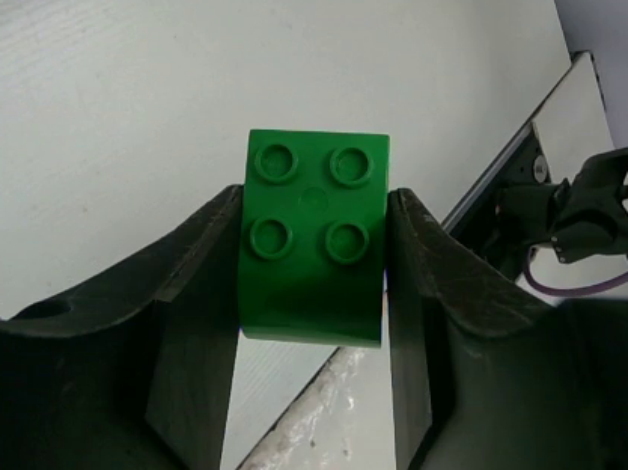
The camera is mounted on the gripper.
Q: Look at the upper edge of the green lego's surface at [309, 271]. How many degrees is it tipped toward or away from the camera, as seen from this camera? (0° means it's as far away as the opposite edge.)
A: away by 1°
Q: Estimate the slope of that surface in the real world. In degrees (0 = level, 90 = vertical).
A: 49°
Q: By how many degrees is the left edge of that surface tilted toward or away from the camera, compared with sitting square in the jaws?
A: away by 3°
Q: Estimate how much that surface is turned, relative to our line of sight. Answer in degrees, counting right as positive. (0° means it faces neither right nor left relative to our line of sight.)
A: -6
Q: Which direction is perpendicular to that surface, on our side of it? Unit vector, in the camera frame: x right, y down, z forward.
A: (-0.09, -0.07, -0.99)
